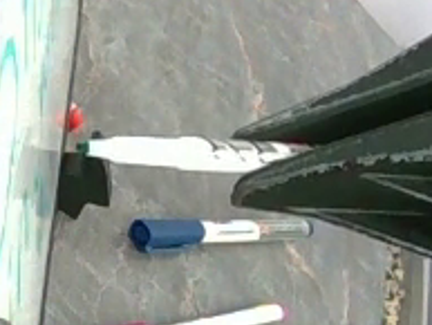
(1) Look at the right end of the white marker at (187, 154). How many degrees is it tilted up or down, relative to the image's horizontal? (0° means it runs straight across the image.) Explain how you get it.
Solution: Ends: right (300, 159); left (79, 149)
Result: 3° down
